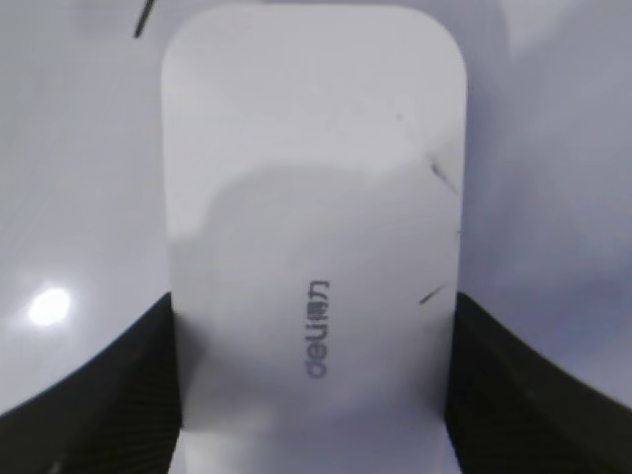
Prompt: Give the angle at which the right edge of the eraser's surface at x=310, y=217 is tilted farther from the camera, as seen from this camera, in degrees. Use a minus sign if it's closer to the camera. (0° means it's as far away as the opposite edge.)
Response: 0

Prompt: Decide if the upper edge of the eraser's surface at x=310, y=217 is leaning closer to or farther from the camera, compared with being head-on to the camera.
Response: Closer.

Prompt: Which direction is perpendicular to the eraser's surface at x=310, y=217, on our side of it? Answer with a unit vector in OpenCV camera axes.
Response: (0.00, 0.23, -0.97)

